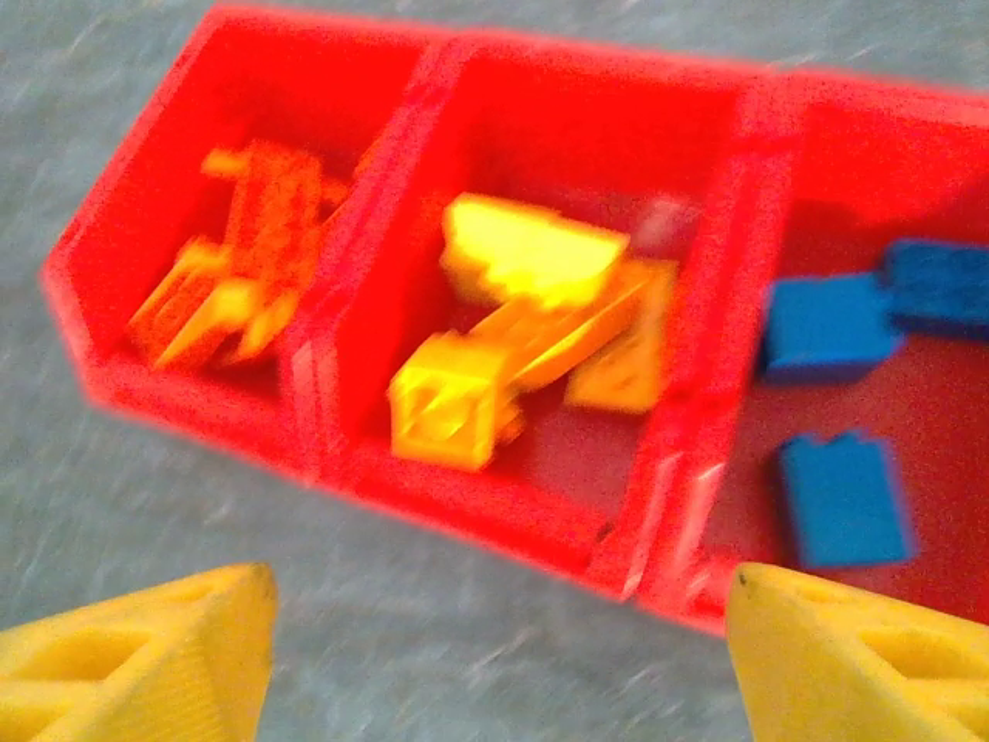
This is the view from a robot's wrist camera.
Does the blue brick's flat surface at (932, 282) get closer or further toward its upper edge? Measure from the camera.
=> further
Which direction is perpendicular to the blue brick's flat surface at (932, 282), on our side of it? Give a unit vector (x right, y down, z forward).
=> (-0.20, -0.28, -0.94)
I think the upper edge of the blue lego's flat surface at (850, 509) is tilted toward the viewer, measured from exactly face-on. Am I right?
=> no
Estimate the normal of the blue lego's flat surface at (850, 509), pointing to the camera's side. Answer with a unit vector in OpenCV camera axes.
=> (-0.17, -0.37, -0.91)
